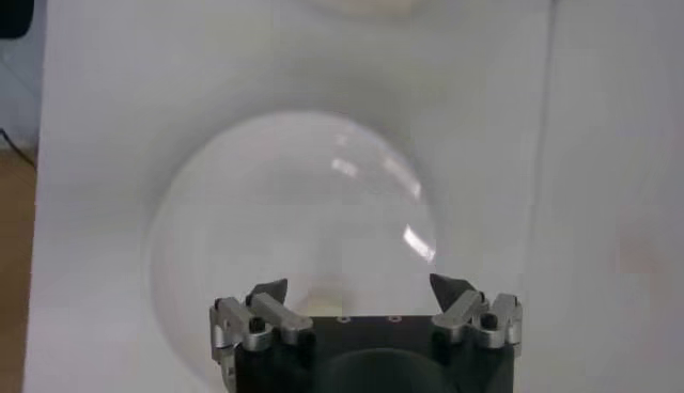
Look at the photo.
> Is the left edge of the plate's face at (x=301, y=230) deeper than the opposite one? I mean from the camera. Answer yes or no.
no
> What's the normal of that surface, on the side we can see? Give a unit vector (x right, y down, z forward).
x=0.33, y=0.03, z=-0.94
